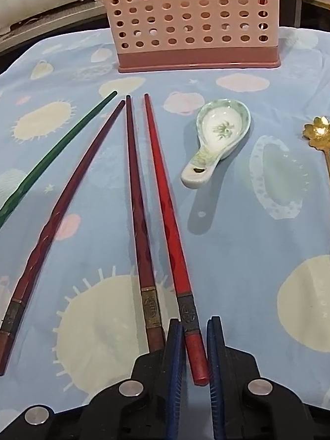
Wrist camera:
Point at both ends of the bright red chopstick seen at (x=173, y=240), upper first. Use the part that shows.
(x=146, y=94) and (x=203, y=386)
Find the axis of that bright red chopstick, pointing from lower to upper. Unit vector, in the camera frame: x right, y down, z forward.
[-0.13, -0.73, 0.67]
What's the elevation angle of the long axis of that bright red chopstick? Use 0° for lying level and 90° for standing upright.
1°
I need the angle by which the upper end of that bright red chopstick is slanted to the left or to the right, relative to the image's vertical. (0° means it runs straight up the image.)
To the left by 11°
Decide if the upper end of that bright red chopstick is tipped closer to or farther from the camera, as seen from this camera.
Farther from the camera
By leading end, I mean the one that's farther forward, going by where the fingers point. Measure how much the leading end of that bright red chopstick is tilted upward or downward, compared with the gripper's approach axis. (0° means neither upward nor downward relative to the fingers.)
Upward by 40°
